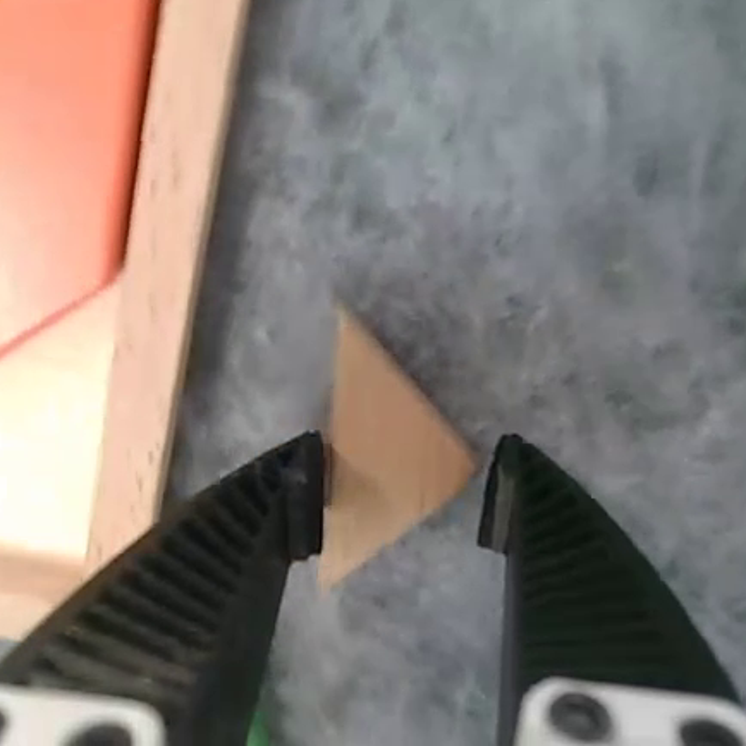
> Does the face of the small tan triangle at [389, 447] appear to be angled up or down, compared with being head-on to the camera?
Down.
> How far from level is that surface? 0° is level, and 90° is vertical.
11 degrees.
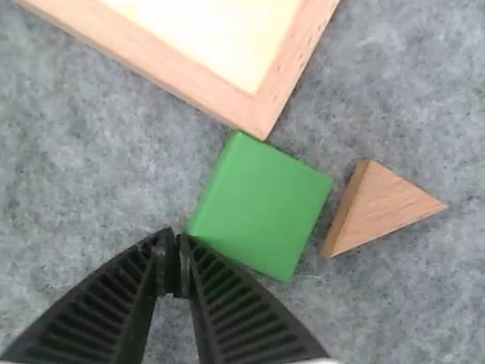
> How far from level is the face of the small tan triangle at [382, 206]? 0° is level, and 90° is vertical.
2 degrees.
